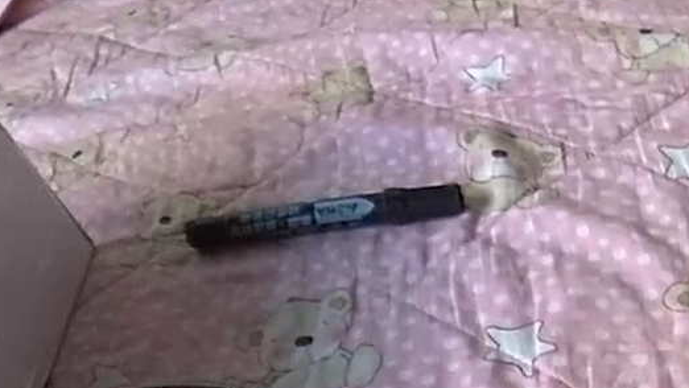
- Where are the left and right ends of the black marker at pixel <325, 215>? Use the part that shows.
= <185, 237> and <464, 198>
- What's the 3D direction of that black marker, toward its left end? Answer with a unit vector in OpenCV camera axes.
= (-0.94, 0.16, 0.29)
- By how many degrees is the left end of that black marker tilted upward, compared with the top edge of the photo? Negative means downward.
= -8
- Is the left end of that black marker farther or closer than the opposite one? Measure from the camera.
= farther
